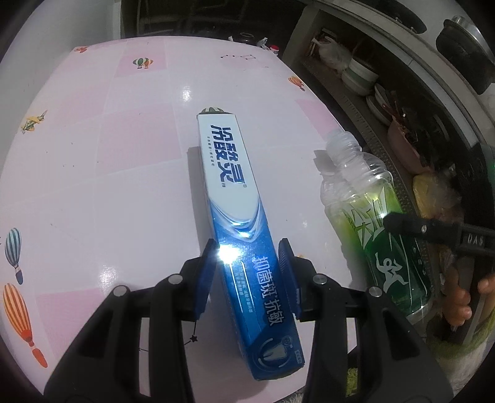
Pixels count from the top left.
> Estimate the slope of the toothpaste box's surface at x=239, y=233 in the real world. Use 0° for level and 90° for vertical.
4 degrees
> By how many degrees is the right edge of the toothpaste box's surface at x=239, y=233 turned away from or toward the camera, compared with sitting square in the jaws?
away by 11 degrees
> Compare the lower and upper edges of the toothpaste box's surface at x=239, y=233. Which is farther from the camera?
upper
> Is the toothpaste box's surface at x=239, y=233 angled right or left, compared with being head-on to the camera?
right
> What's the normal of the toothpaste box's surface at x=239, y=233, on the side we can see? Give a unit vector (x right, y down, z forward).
[0.20, -0.43, -0.88]
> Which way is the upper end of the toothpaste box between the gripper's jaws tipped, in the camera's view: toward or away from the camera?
away
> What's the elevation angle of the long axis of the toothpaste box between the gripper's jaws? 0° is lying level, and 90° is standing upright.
1 degree
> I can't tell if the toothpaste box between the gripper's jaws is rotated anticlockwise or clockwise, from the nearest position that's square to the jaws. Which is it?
anticlockwise
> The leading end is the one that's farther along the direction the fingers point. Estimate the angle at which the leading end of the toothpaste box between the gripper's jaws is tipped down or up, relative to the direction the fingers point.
up by 50 degrees
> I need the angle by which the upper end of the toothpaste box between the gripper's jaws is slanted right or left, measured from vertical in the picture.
left by 13 degrees
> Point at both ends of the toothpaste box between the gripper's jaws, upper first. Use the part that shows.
x=214, y=107 and x=279, y=377
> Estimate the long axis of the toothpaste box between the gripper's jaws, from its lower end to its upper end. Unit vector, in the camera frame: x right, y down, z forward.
[-0.23, -0.90, 0.38]
